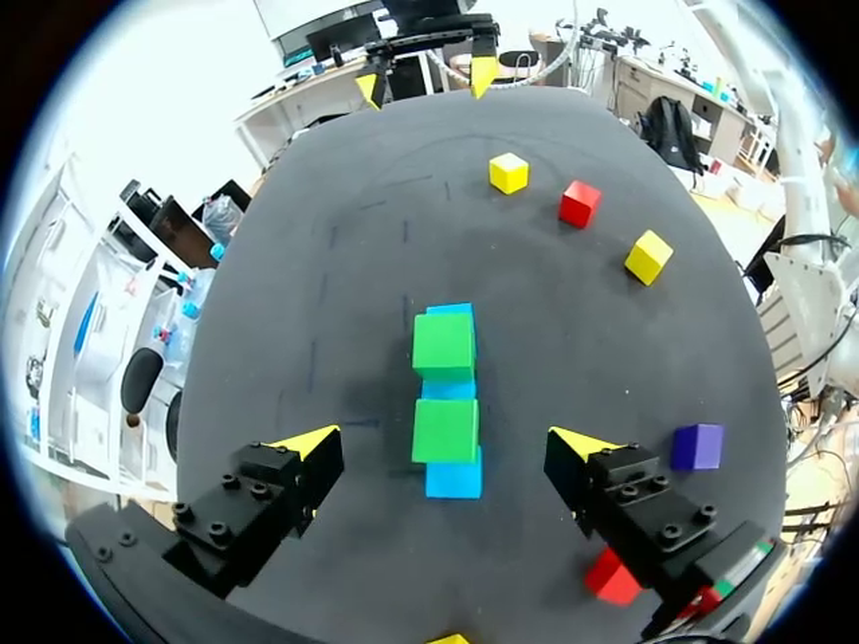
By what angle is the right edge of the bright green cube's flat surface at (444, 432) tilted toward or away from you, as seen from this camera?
7 deg toward
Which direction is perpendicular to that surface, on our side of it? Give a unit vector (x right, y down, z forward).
(-0.18, -0.44, -0.88)
